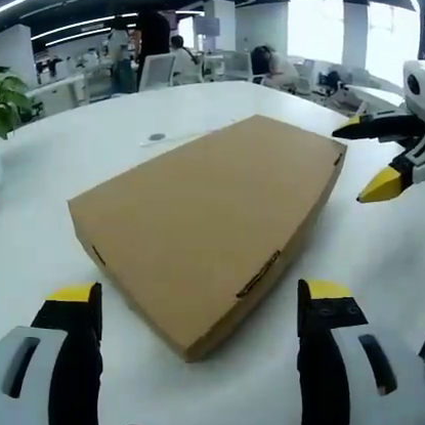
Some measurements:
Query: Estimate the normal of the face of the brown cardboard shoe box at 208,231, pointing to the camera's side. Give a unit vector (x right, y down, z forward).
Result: [0.02, -0.72, -0.70]
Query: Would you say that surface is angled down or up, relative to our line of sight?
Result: Up
